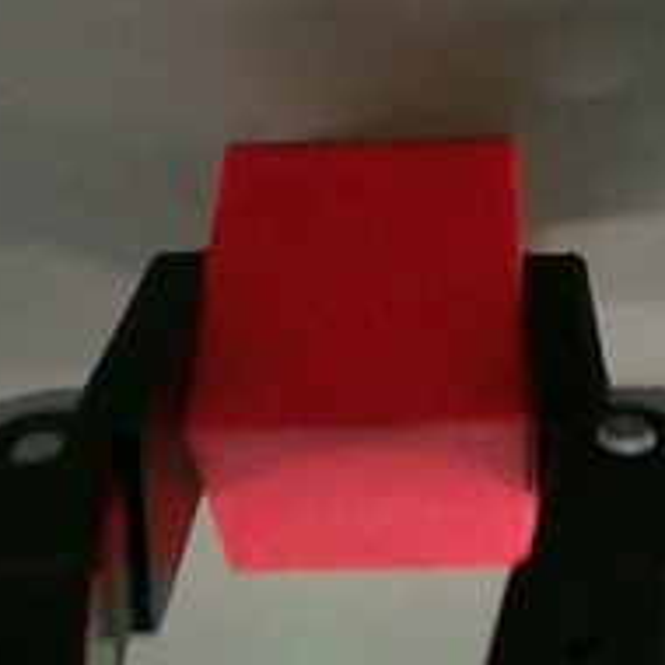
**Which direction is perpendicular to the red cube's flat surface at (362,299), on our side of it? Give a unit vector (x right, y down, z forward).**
(-0.10, -0.50, -0.86)

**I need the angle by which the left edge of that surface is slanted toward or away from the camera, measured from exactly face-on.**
5° away

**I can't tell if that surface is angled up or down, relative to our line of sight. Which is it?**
Up

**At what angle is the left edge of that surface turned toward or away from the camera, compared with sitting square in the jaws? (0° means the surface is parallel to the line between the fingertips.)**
1° away

